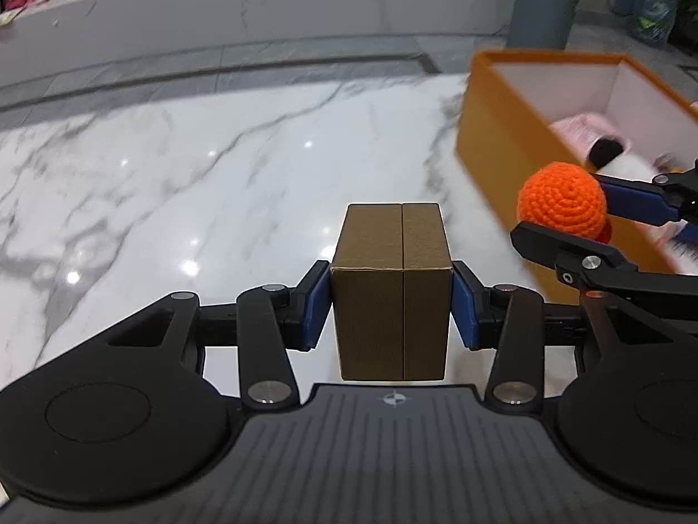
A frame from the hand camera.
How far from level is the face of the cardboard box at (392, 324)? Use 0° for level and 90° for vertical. 69 deg
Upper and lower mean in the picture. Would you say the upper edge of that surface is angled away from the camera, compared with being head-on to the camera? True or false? false
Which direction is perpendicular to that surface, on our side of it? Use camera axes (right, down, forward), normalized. (-0.14, 0.52, -0.84)
